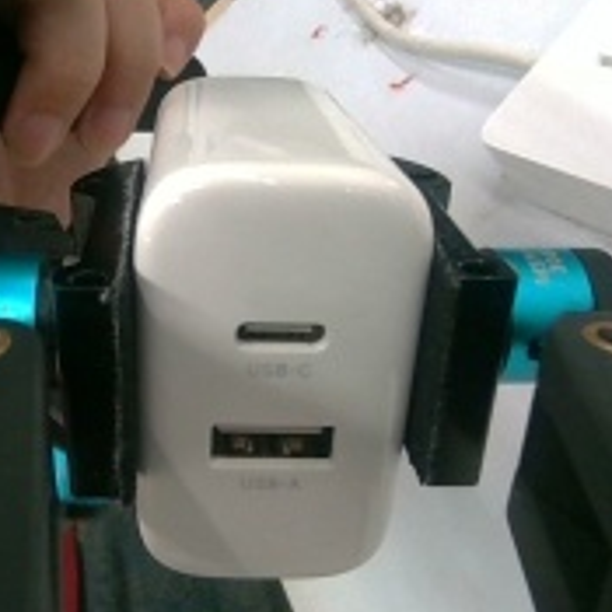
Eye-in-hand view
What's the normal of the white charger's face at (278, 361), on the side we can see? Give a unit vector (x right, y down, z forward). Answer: x=0.13, y=0.41, z=-0.90
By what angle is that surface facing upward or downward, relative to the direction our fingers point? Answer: 3° down
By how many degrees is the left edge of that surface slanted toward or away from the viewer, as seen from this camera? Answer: 6° toward
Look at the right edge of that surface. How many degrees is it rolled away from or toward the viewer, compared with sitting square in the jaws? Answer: 1° toward
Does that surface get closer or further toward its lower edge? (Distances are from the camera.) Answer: Further
